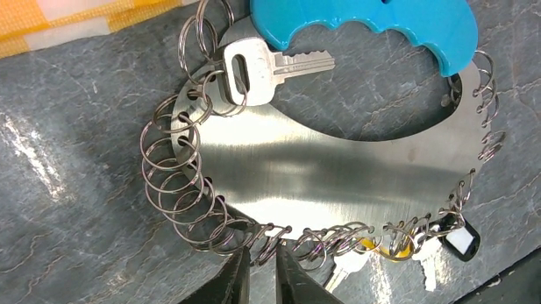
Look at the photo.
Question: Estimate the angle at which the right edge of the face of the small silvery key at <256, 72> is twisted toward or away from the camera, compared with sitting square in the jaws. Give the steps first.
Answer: Normal (right, down, forward): x=0.43, y=0.14, z=-0.89
Line between the fingertips: x=1.00, y=0.00, z=0.01
Result: 25 degrees away

